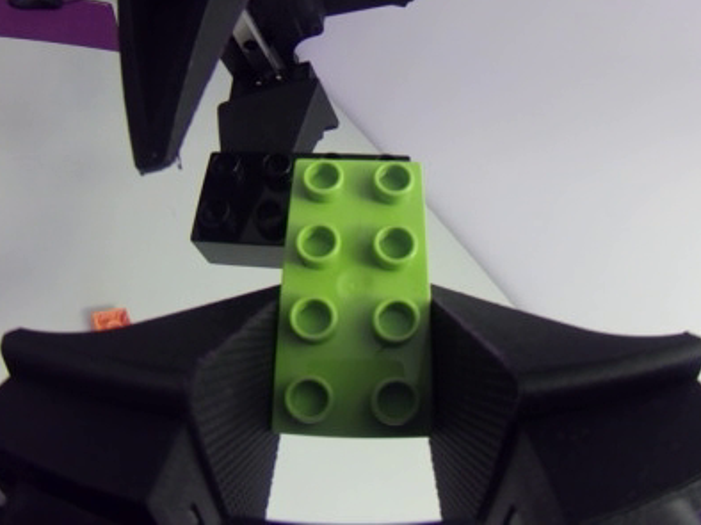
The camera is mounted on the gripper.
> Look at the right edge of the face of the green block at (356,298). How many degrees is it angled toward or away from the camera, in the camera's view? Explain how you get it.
Normal (right, down, forward): [-0.04, -0.29, -0.96]
Result: Toward by 2 degrees
